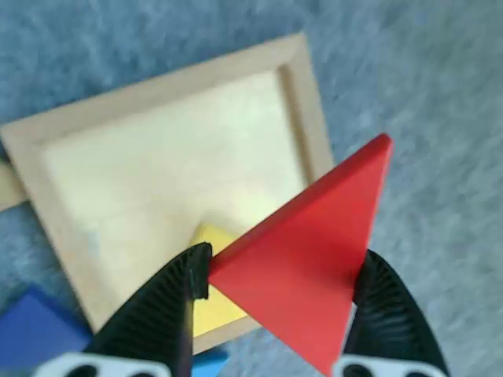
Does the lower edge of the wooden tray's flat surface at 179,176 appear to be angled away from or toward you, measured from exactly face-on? Away.
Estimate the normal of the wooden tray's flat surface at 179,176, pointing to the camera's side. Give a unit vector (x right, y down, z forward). x=0.21, y=0.22, z=-0.95
